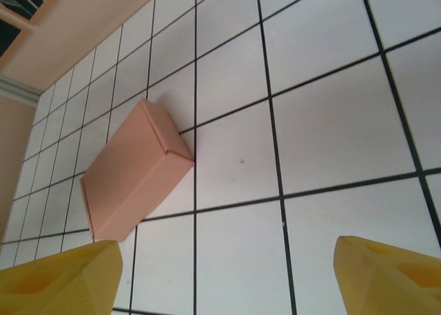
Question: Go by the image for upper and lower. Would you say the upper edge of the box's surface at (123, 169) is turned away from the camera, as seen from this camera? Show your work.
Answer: Normal (right, down, forward): x=-0.60, y=-0.25, z=-0.76
Result: yes

